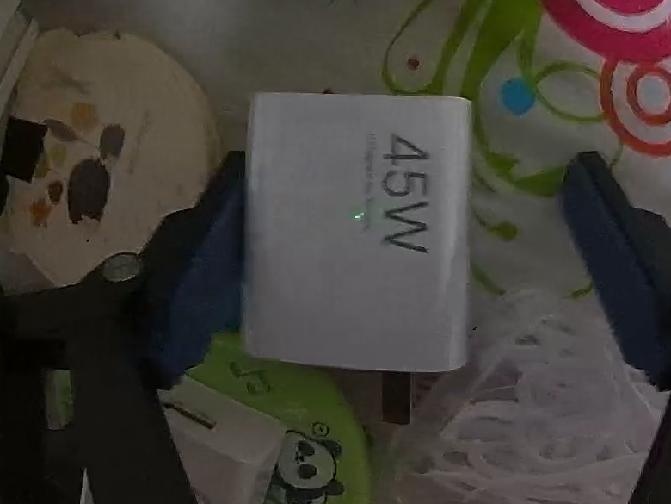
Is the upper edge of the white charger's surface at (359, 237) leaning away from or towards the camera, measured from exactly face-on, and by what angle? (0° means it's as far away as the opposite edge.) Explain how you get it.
Normal (right, down, forward): (-0.17, 0.12, -0.98)
Result: Towards by 5 deg.
